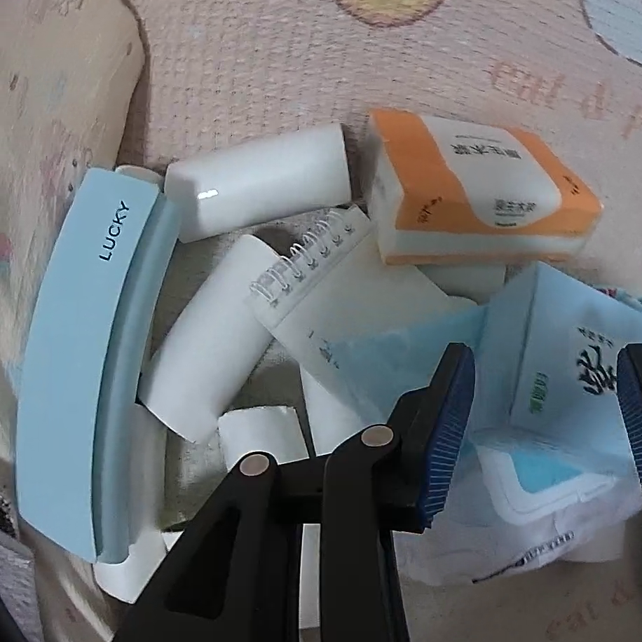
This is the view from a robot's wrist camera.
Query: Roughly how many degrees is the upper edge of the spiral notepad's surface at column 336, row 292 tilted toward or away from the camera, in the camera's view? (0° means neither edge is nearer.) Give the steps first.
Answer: Normal (right, down, forward): [0.04, -0.20, -0.98]
Result: Away from the camera by 15°
